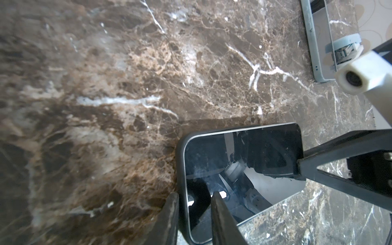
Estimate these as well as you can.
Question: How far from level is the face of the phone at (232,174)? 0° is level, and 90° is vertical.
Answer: 2°.

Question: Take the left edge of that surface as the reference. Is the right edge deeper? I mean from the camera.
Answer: Yes.

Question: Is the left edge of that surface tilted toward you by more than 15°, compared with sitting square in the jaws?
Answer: Yes.

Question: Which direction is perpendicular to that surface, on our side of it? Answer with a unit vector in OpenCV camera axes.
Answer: x=0.46, y=-0.07, z=-0.88

